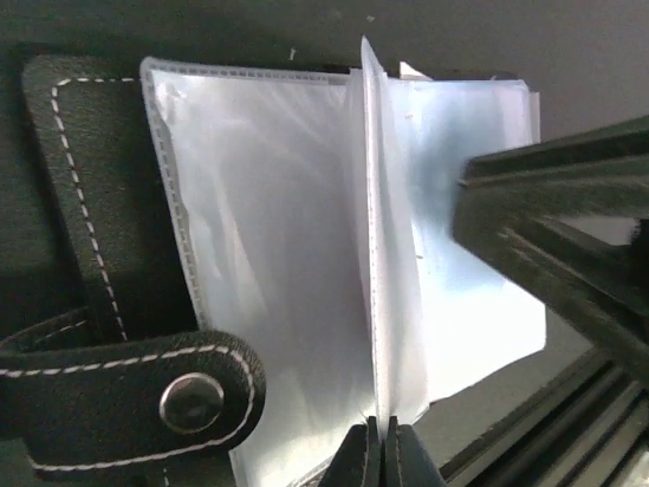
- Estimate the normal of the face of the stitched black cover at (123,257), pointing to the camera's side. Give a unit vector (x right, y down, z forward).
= (0.50, -0.01, -0.86)
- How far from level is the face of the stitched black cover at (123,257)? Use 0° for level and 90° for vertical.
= 5°
